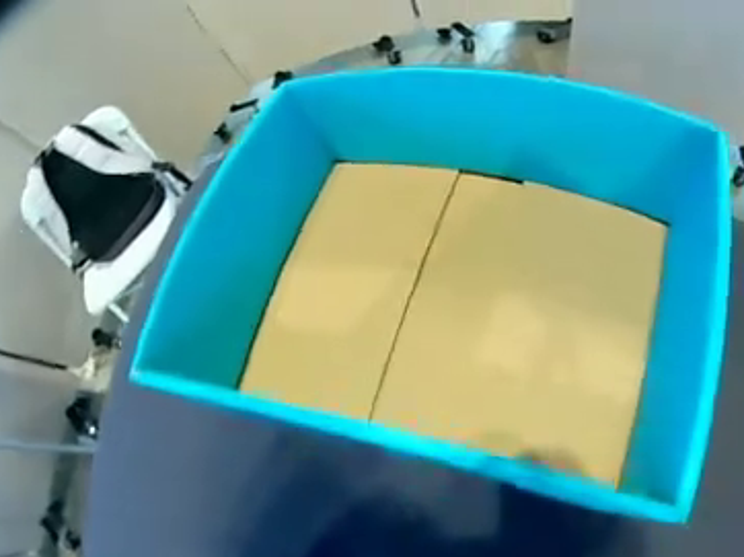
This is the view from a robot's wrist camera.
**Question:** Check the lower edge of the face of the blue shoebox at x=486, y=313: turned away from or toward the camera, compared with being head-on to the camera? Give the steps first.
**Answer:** Normal (right, down, forward): (-0.30, -0.45, -0.84)
Result: toward the camera

